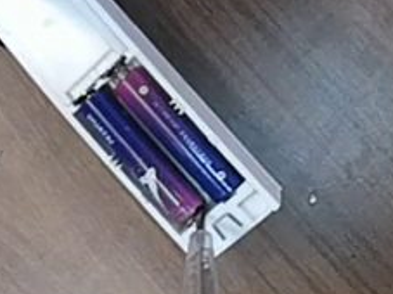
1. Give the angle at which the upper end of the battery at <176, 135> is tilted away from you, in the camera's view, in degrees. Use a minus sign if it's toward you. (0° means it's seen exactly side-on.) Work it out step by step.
Ends: upper <121, 76>; lower <233, 194>
Axis, lower to upper (right, down, forward): (-0.69, -0.73, -0.03)
Result: 0
